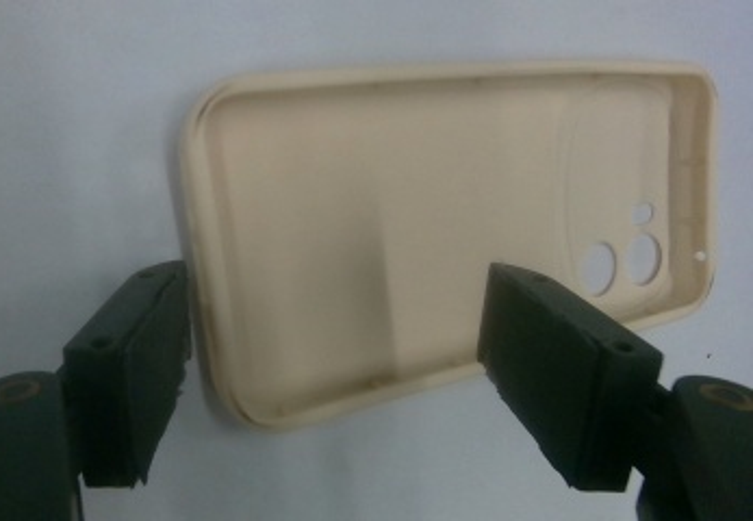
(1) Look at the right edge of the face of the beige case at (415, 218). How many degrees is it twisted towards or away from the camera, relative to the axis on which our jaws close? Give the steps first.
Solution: Normal (right, down, forward): x=0.48, y=0.12, z=-0.87
Line between the fingertips: x=0.98, y=0.01, z=0.18
Result: 19° away.
